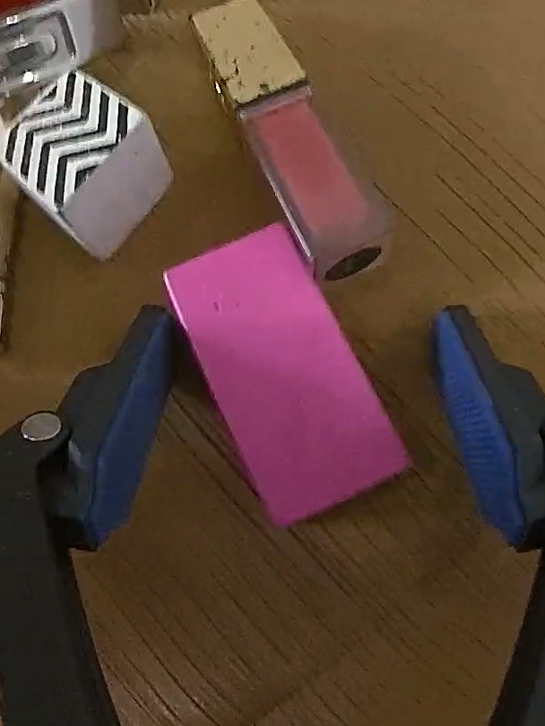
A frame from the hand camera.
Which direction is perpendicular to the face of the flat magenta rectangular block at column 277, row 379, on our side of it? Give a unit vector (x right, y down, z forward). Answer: [-0.04, -0.19, -0.98]
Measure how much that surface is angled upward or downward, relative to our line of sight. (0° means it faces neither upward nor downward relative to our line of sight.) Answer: 9 degrees up
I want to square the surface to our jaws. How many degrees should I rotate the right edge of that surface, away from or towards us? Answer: turn it 1 degree towards us
